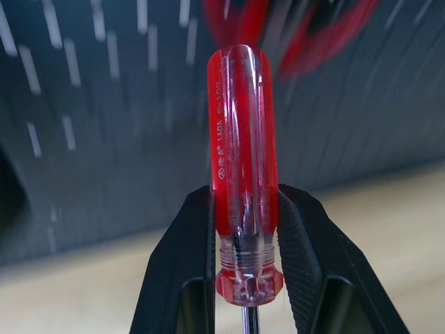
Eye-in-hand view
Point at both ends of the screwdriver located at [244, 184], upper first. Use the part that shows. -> [238, 45] and [249, 333]
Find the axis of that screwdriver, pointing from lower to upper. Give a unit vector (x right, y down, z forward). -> x=-0.04, y=-1.00, z=-0.02
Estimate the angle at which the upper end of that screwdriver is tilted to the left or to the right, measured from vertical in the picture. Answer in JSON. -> {"direction": "left", "degrees": 2}
